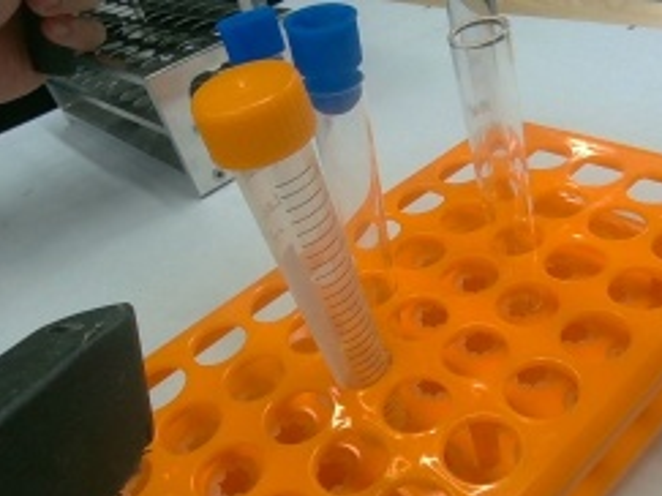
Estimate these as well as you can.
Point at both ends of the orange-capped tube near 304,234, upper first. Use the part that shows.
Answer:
235,67 and 366,385
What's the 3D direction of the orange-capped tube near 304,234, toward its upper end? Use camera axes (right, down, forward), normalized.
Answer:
(-0.27, -0.72, -0.64)
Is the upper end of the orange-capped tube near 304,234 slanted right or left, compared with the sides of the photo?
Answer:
Left.
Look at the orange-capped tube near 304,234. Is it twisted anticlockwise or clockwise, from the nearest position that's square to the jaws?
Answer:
Anticlockwise.
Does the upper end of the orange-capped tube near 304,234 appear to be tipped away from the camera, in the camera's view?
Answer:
No.
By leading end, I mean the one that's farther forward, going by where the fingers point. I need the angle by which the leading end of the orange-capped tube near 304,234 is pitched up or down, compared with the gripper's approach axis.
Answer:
58 deg down.
